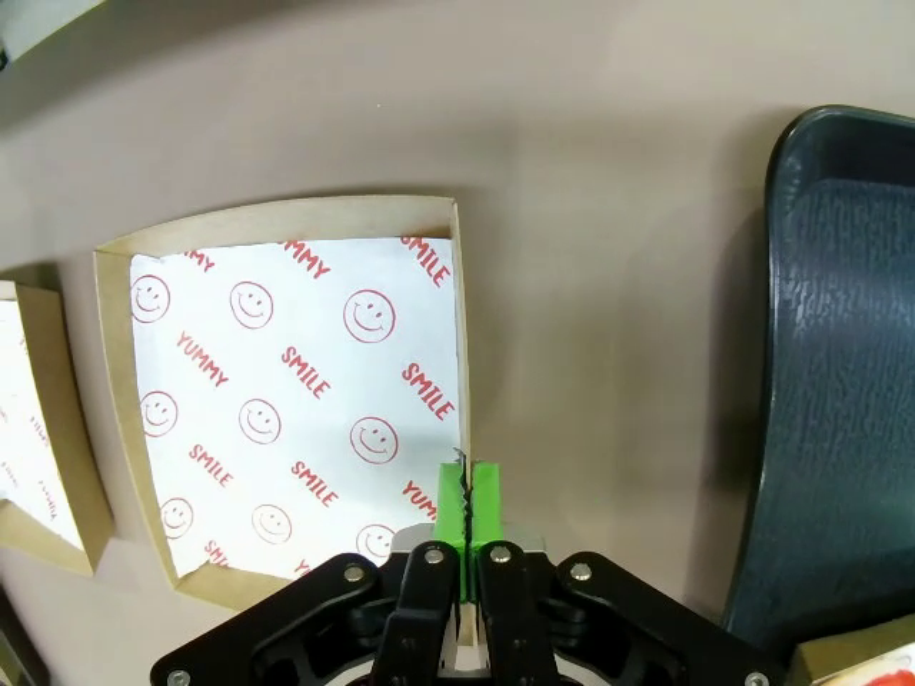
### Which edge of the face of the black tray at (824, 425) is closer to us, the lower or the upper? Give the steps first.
Normal (right, down, forward): x=-0.14, y=0.19, z=-0.97
Result: upper

